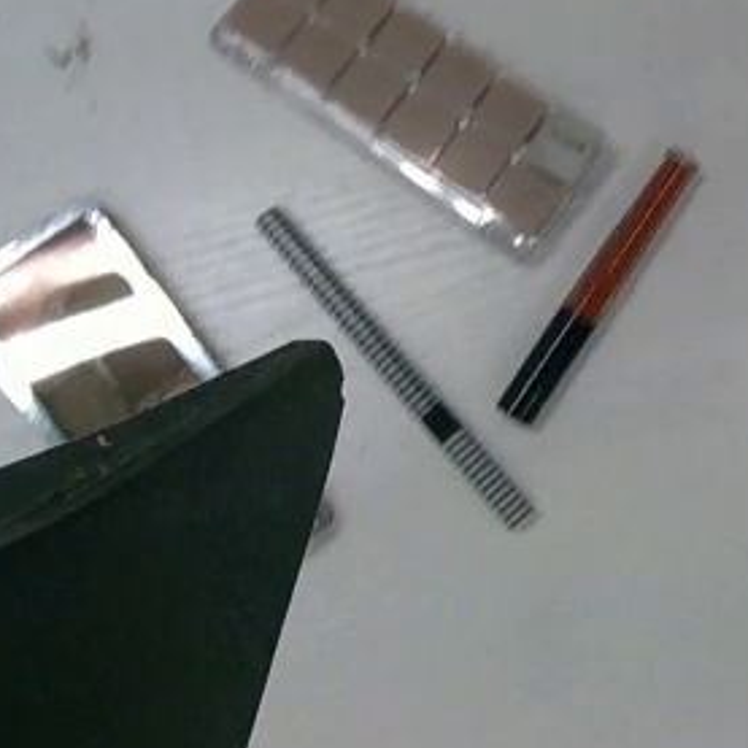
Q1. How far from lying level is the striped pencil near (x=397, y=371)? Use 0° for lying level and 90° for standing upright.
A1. 0 degrees.

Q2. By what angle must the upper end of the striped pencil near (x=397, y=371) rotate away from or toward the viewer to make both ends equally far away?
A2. Turn it toward the viewer by 11 degrees.

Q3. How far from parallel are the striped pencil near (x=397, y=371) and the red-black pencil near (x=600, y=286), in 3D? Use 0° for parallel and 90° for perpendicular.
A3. 75 degrees.

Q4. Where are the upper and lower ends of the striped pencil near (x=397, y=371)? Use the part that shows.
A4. (x=263, y=213) and (x=528, y=524)

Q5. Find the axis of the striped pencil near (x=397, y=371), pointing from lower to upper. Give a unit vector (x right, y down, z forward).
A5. [-0.63, -0.76, 0.19]

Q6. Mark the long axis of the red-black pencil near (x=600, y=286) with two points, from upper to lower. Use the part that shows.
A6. (x=689, y=157) and (x=510, y=417)

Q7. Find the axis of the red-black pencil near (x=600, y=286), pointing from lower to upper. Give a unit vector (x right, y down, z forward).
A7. [0.58, -0.82, 0.01]

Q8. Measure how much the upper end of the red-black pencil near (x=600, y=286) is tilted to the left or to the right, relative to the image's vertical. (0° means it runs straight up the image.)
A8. To the right by 35 degrees.

